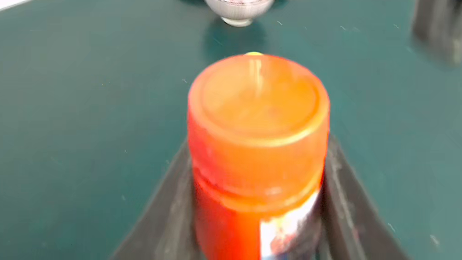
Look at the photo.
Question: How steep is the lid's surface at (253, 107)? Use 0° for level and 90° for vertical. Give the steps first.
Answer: Normal (right, down, forward): [-0.02, -0.67, -0.74]
Up: [0.02, -0.60, -0.80]
Result: 6°

